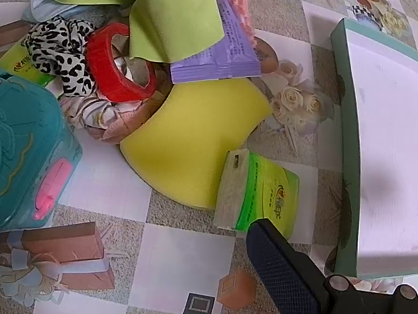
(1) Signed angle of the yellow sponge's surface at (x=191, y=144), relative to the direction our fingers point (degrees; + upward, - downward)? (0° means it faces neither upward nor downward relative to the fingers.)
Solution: 29
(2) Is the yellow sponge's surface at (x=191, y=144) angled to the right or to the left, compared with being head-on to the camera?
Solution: Right
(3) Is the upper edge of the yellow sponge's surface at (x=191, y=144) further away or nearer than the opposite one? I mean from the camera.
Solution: Further away
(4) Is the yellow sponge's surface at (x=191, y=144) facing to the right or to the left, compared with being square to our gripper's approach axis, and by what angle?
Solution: 3 degrees left
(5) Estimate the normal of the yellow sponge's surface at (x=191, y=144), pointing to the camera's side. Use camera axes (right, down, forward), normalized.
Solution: [0.26, -0.16, -0.95]
